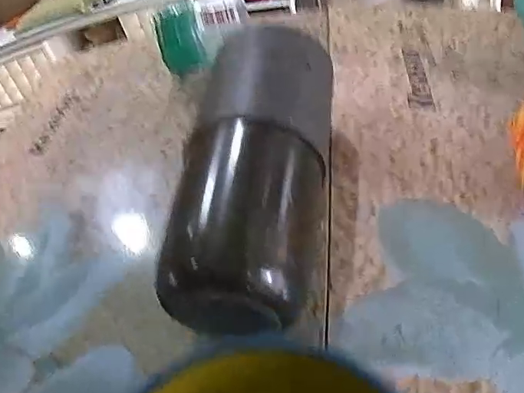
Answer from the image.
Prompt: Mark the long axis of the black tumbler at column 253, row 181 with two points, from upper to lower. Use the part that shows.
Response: column 281, row 26 and column 228, row 337

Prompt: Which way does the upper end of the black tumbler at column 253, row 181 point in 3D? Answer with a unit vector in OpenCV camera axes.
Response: x=0.13, y=-0.84, z=0.53

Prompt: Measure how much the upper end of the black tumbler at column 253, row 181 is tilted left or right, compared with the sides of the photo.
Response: Right by 10°

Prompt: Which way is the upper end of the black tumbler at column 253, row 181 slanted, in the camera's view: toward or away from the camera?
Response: Away

